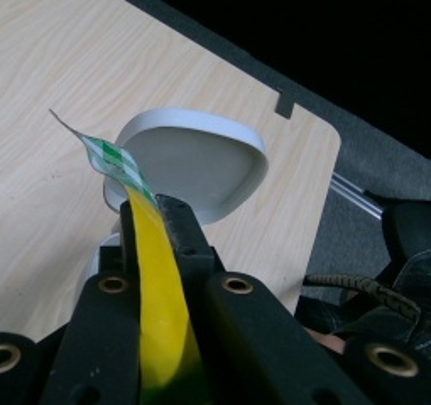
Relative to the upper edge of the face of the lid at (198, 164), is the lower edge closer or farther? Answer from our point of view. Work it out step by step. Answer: Normal (right, down, forward): x=0.07, y=0.85, z=-0.52
Result: farther
